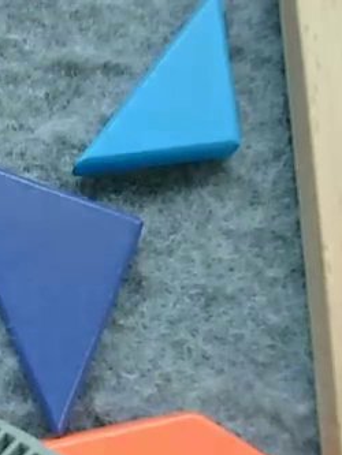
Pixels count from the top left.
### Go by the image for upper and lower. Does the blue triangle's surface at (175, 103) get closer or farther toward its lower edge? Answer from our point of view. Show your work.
Normal (right, down, forward): [0.20, -0.23, -0.95]
Result: Closer

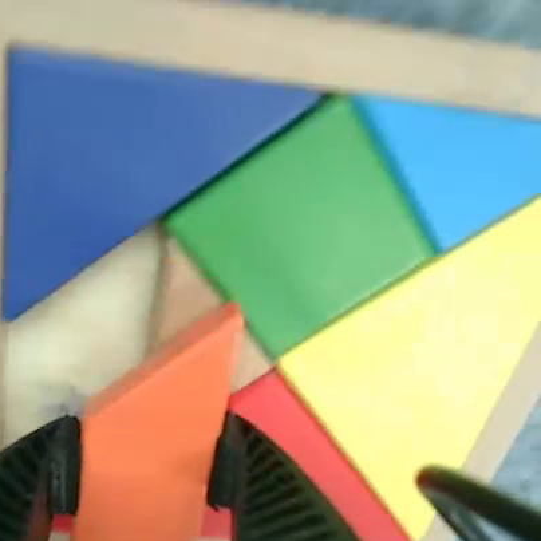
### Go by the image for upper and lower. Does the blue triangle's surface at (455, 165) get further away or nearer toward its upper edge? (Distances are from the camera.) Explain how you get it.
Normal (right, down, forward): [0.26, 0.40, -0.88]
Result: Nearer

